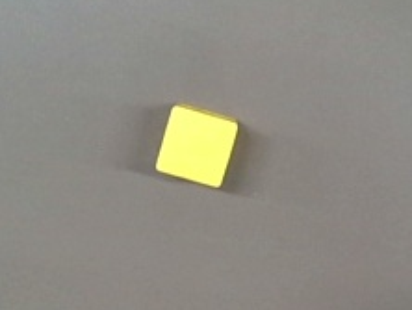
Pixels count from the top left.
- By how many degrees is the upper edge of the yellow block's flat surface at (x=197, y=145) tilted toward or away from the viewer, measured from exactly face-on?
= 2° toward
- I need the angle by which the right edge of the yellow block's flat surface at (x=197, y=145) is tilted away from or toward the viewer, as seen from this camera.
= 5° toward
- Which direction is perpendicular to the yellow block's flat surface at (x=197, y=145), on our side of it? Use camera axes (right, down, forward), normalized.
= [-0.08, 0.05, -1.00]
